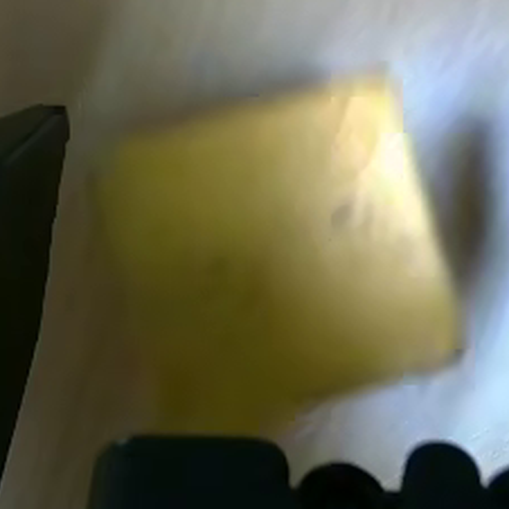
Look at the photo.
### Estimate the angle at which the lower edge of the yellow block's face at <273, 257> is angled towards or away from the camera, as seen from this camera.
Away from the camera by 7 degrees.

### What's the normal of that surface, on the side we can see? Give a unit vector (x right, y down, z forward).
[-0.01, 0.12, -0.99]

